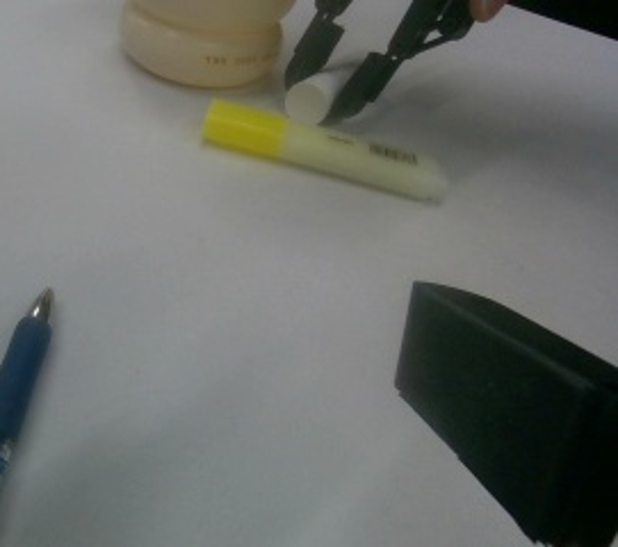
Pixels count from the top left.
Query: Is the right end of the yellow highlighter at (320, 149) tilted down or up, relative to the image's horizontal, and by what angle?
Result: 16° down
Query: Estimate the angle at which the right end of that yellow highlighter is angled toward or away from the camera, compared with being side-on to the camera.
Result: 8° away from the camera
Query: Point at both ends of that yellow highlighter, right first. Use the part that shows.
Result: (447, 186) and (206, 117)
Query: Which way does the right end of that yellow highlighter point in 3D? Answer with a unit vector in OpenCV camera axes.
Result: [0.93, 0.31, 0.18]
